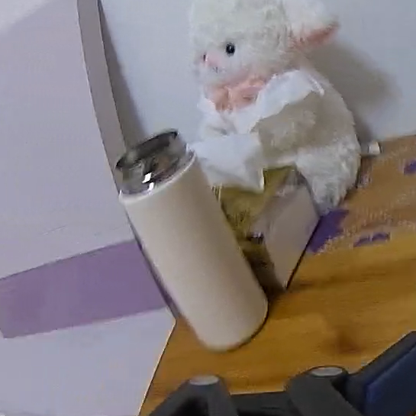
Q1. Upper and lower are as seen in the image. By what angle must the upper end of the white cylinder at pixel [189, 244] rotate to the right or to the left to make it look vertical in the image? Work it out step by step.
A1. Ends: upper [142, 143]; lower [244, 341]
Result: turn it right by 27 degrees

